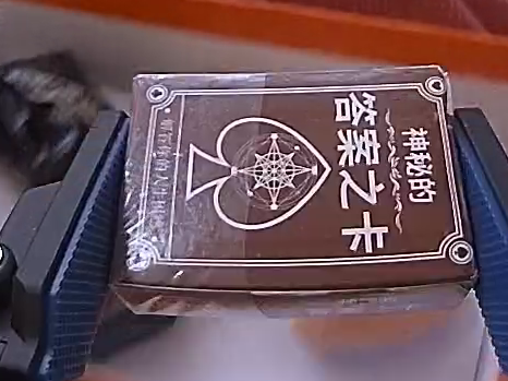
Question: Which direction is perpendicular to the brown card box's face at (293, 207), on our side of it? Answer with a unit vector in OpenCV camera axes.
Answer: [-0.11, -0.39, -0.91]

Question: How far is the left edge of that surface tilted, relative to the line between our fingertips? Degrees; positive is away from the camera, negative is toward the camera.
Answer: 4

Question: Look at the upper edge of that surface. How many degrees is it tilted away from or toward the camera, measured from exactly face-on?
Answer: away from the camera by 22°

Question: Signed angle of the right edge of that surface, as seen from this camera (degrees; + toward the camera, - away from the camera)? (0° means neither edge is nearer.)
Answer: 4

